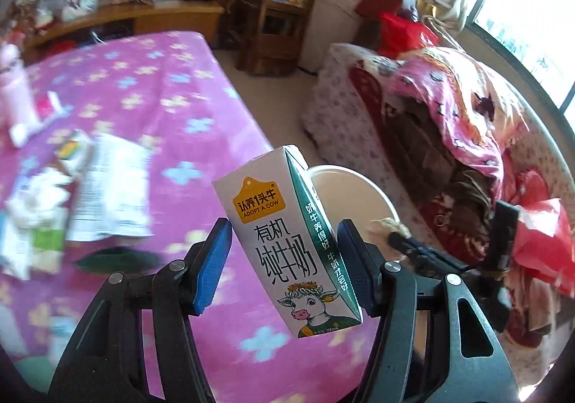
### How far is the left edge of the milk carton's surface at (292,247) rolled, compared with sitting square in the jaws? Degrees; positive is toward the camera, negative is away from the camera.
-11

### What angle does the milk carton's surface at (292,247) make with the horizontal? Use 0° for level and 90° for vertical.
48°

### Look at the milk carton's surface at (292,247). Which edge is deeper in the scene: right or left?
Left

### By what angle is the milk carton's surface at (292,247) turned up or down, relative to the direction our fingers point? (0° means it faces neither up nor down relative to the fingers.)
Up by 16°

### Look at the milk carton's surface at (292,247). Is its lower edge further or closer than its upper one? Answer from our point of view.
Further

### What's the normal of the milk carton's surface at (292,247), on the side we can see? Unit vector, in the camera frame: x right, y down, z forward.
[-0.16, 0.13, -0.98]

